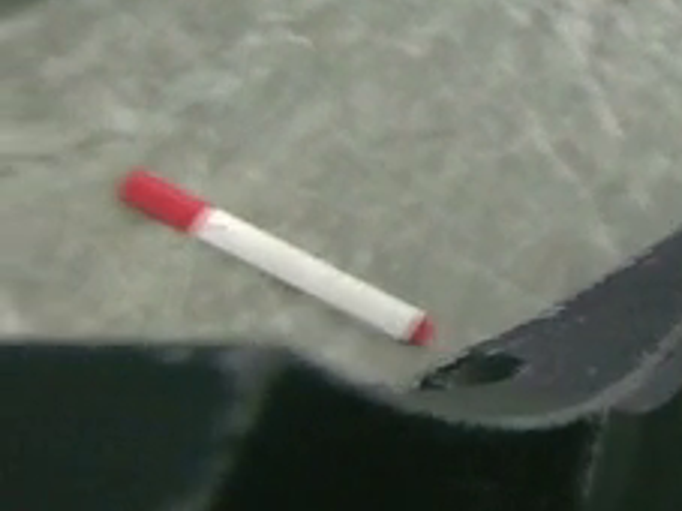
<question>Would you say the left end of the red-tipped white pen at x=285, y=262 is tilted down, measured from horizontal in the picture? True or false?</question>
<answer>False</answer>
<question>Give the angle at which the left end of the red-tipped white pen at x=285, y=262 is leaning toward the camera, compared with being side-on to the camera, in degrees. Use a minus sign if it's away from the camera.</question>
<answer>-6</answer>
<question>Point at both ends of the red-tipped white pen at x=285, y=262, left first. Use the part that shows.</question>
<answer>x=122, y=181 and x=433, y=336</answer>
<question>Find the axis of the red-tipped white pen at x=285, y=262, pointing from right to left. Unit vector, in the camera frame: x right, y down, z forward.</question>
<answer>(-0.86, -0.50, 0.07)</answer>
